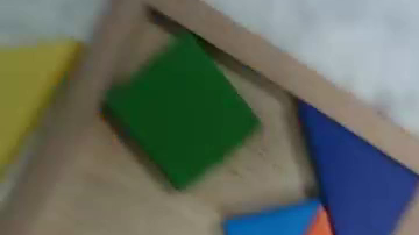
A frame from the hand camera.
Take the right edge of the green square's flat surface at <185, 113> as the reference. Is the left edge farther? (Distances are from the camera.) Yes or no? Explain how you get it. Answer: Normal (right, down, forward): x=-0.19, y=-0.11, z=-0.98
Result: yes
